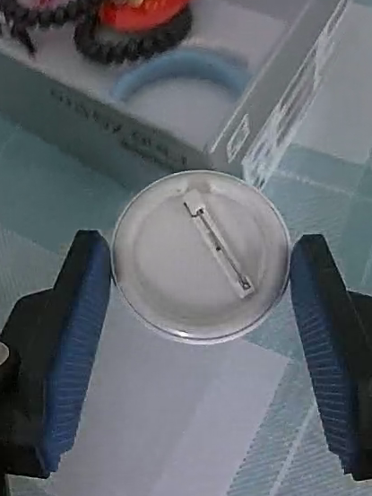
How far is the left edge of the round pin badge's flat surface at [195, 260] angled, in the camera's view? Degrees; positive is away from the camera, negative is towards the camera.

0

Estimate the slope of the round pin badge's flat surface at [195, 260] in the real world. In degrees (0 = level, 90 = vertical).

12°.

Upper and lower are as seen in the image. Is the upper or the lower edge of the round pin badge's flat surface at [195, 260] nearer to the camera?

Lower.

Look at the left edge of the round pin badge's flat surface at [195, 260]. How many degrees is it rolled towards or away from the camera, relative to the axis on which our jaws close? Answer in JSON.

{"direction": "none", "degrees": 0}

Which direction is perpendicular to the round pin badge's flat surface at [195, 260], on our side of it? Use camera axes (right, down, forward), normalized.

x=-0.02, y=-0.17, z=-0.98

